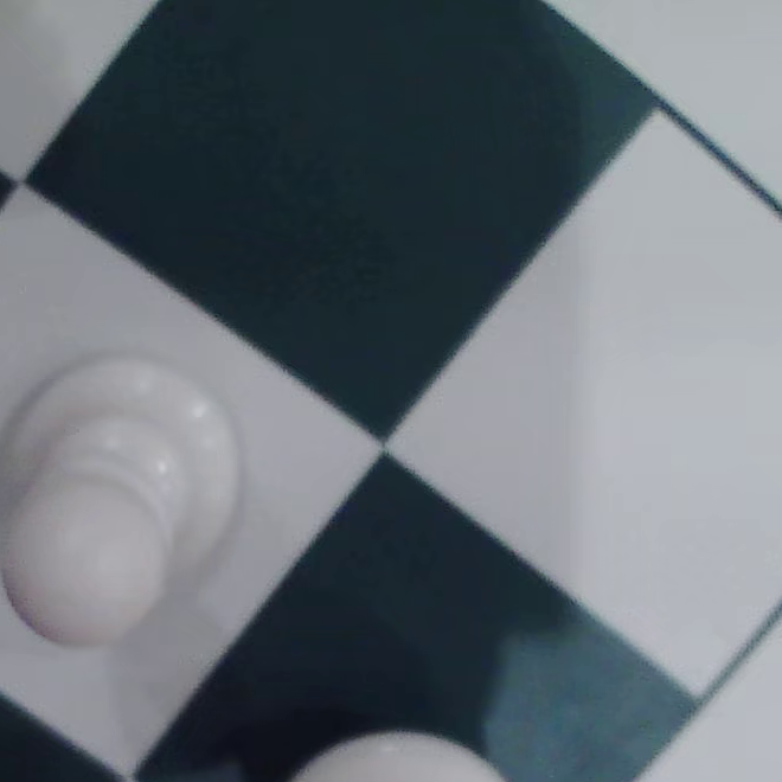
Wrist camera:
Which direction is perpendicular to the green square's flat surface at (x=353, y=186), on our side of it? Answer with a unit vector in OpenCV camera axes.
(0.05, 0.18, -0.98)

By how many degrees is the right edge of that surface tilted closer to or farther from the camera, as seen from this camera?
farther from the camera by 2°

